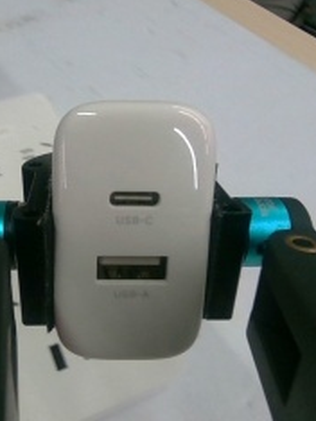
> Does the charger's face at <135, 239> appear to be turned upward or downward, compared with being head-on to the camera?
Down
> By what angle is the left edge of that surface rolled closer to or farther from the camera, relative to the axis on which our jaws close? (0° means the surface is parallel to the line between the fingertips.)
2° farther
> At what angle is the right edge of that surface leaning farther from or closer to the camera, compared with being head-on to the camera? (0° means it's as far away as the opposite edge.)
6° farther
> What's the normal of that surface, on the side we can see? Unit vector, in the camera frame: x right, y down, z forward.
[0.16, 0.16, -0.97]
